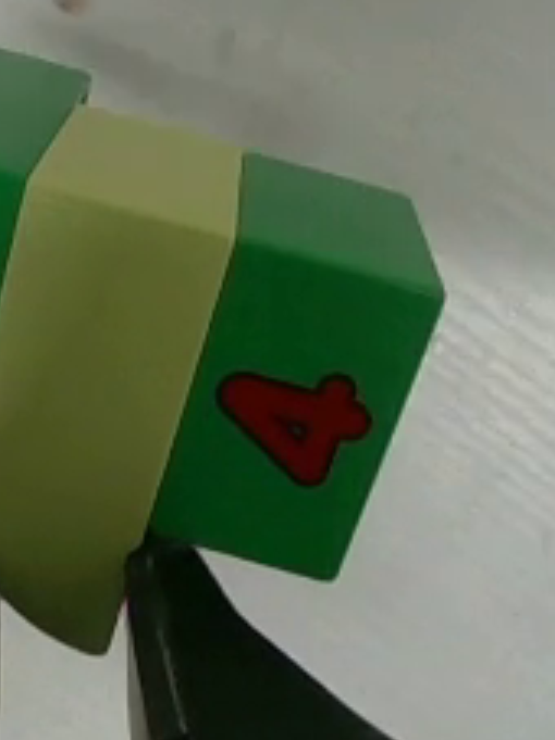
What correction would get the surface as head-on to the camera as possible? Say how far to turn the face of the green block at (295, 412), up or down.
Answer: turn it 24° up
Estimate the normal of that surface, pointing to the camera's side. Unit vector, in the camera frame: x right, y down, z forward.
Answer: (0.04, 0.38, -0.93)
